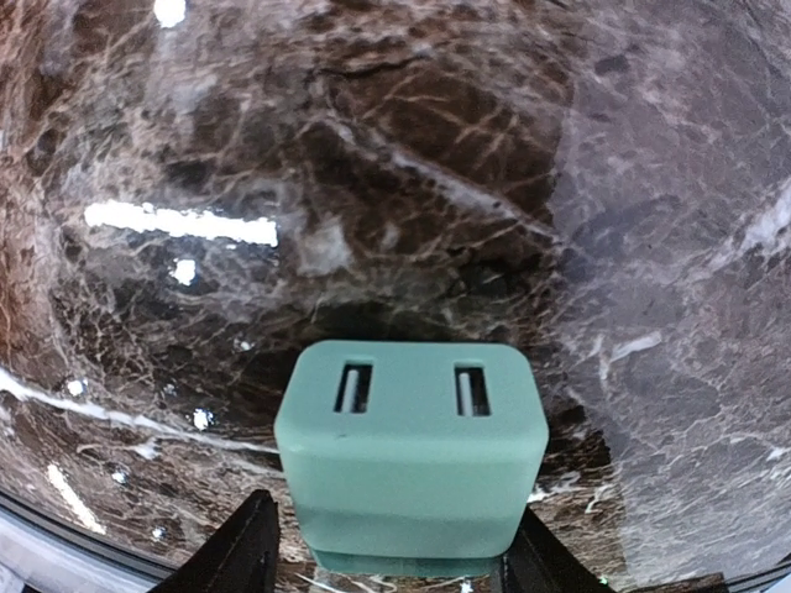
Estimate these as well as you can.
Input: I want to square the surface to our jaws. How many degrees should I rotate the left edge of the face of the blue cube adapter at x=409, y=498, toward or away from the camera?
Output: Turn it 3 degrees toward the camera.
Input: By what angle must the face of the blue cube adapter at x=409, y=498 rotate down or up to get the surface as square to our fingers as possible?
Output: 0 degrees.
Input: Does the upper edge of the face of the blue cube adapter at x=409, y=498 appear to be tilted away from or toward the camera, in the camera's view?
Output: Toward the camera.
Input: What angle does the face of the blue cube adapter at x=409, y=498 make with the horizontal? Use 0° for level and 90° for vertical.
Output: 6 degrees.
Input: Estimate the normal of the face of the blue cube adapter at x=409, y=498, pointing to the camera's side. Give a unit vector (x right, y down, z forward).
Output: (-0.04, 0.43, -0.90)
